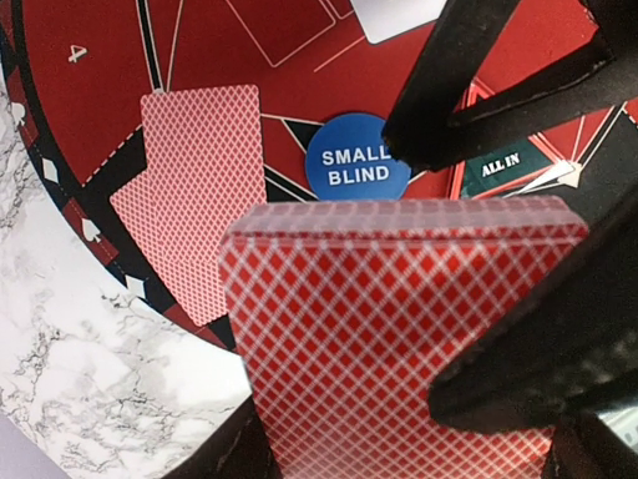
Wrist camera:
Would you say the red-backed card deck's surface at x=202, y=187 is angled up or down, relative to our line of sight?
Down
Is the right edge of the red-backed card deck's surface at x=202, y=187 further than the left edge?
No
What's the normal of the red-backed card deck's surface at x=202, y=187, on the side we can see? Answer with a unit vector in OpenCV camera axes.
[-0.12, 0.38, -0.92]
